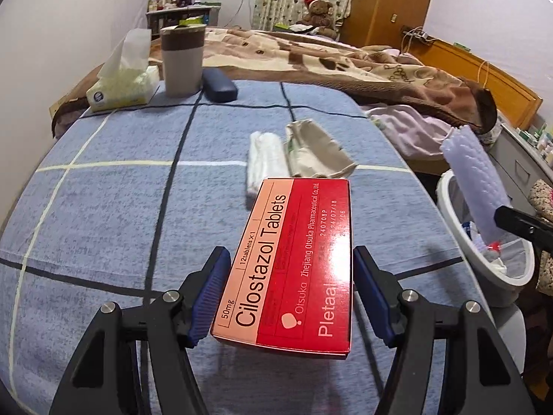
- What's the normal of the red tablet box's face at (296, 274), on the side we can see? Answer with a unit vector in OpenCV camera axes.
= [-0.16, -0.73, -0.67]
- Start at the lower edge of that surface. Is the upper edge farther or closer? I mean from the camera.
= farther
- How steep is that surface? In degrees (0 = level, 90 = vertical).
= 17 deg
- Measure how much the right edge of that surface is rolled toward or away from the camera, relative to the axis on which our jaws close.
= toward by 7 deg
